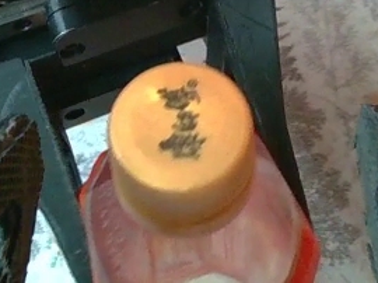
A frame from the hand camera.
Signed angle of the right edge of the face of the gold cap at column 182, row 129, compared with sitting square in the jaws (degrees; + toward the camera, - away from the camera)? 1
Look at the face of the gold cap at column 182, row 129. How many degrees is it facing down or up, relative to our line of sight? 19 deg up.
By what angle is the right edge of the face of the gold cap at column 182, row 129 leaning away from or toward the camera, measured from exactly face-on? 3 deg toward the camera.
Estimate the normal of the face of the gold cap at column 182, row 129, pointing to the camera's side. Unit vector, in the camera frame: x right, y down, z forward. (-0.04, -0.31, -0.95)
